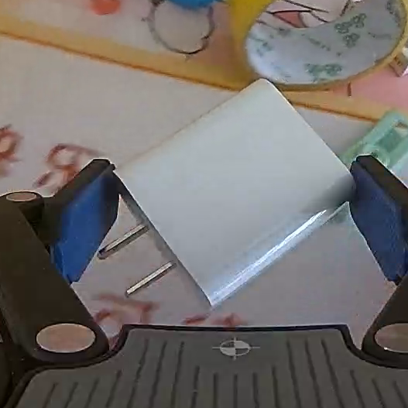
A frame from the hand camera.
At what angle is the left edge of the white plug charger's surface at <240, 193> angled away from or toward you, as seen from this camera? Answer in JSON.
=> {"direction": "toward", "degrees": 6}
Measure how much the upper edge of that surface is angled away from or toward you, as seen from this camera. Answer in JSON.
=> {"direction": "away", "degrees": 16}
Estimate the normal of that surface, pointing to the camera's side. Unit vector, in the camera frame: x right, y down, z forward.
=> (0.04, -0.26, -0.97)
